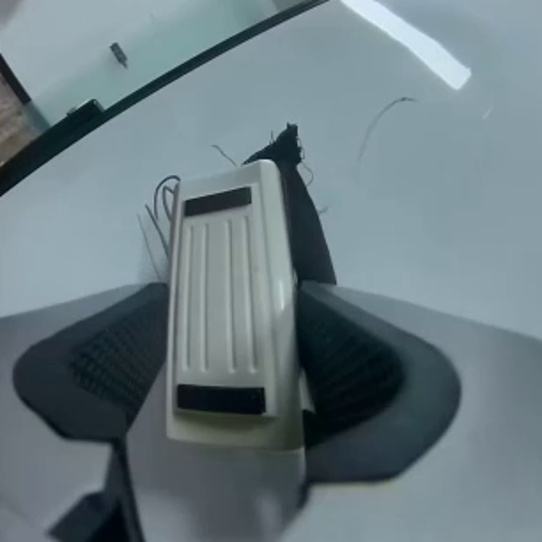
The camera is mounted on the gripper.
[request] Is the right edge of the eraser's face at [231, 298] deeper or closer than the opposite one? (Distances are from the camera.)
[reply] closer
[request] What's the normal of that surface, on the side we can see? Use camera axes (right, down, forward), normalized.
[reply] (-0.13, -0.17, -0.98)
